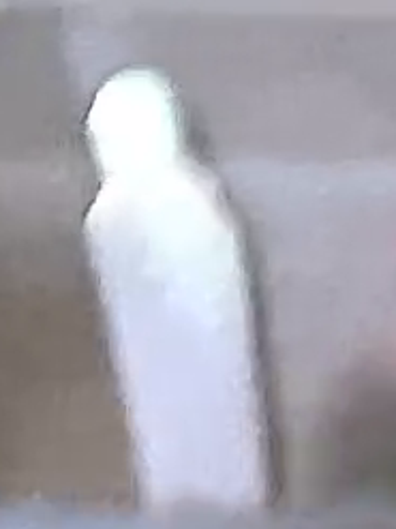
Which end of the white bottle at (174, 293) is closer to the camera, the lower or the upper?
the lower end
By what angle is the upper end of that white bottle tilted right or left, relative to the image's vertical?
12 deg left
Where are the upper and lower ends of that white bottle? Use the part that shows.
(126, 71) and (217, 517)
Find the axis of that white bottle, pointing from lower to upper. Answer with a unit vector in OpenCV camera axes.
[-0.18, -0.77, 0.61]
